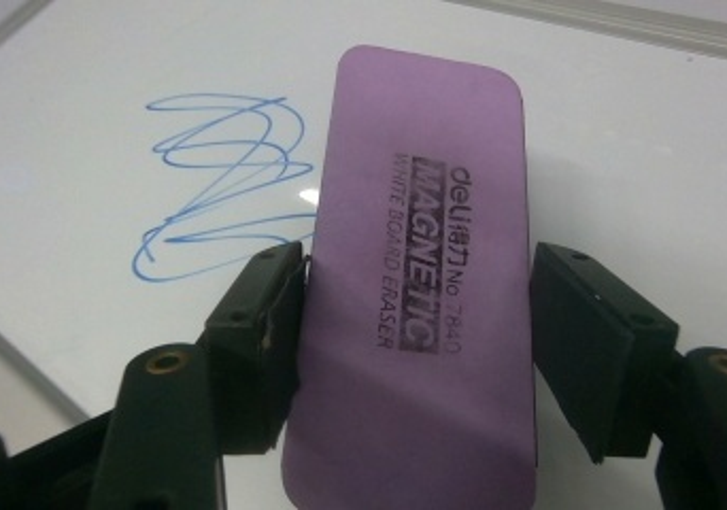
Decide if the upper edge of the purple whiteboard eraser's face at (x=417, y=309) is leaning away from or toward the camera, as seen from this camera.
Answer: Away from the camera.
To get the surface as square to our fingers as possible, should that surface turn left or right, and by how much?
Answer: 0°.
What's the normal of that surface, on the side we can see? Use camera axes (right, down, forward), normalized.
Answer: [0.00, -0.31, -0.95]
